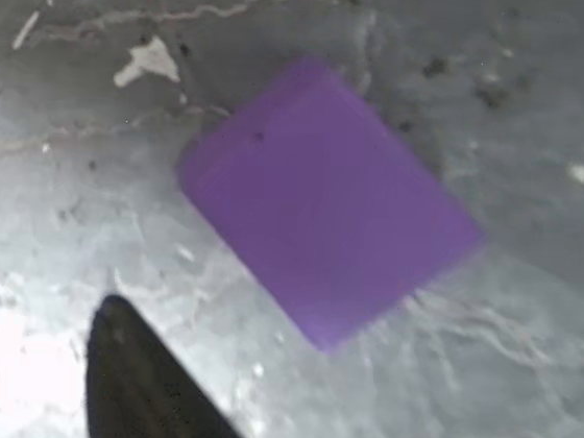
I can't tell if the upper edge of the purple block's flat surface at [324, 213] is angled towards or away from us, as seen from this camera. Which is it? Towards.
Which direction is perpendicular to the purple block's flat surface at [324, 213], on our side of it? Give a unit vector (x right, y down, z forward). (0.17, 0.35, -0.92)
